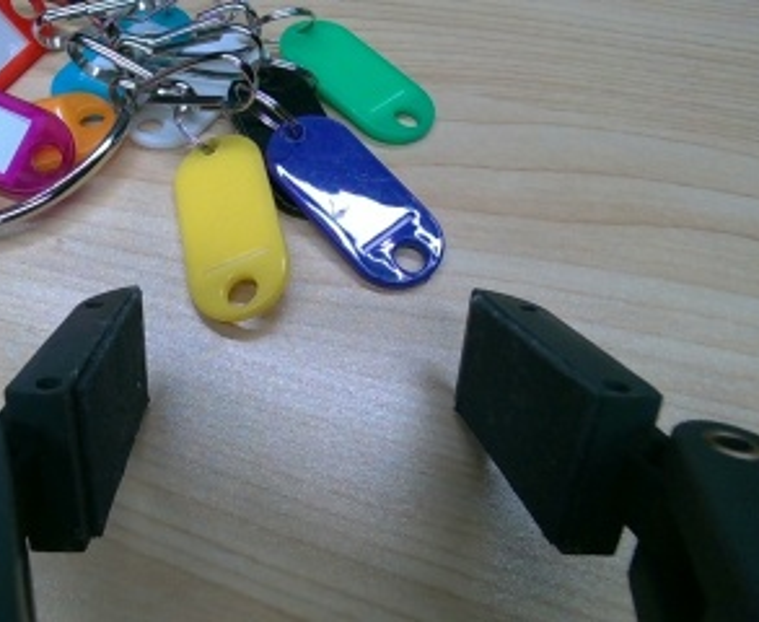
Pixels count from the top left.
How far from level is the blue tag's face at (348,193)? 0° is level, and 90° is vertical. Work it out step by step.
Normal (right, down, forward): (0.23, -0.31, -0.92)
Up: (0.20, -0.46, -0.87)
Result: 9 degrees
